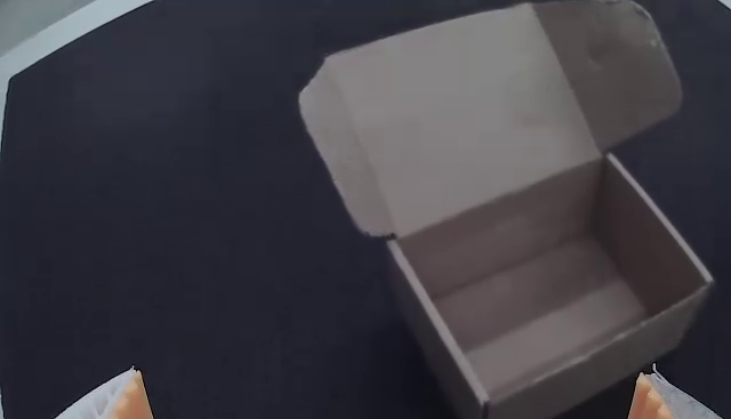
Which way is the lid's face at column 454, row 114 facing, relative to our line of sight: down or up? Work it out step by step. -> Normal (right, down, forward): (0.14, -0.08, -0.99)
Result: Up.
